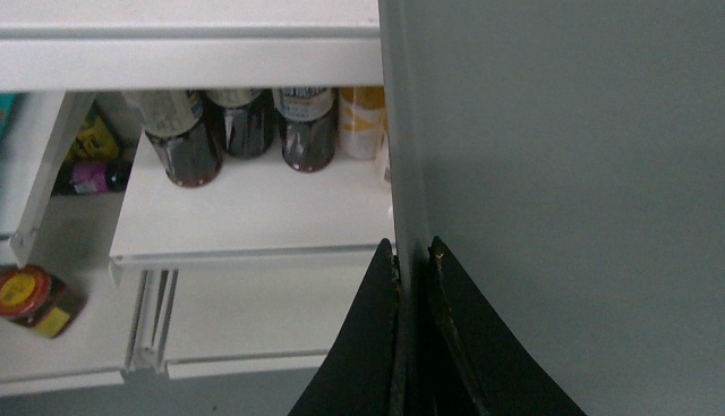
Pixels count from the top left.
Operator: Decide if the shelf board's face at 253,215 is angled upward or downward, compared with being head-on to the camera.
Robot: up
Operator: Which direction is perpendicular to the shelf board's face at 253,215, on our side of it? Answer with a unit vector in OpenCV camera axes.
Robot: x=0.04, y=-0.44, z=-0.90
